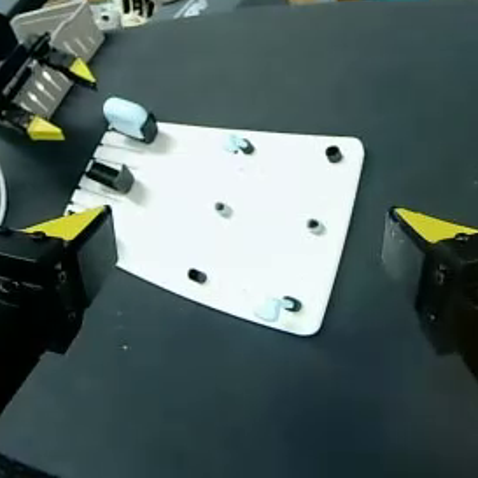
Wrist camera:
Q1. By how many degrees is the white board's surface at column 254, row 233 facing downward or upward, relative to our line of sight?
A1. Upward by 19°.

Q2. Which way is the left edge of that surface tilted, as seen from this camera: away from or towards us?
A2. Away from us.

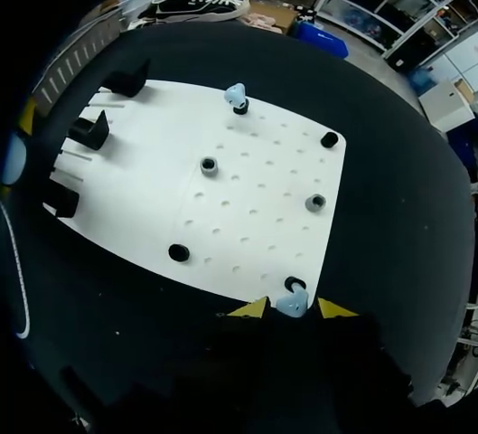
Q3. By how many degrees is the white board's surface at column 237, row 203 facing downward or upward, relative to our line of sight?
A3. Upward by 13°.

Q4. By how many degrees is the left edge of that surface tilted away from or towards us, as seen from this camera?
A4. Towards us by 2°.

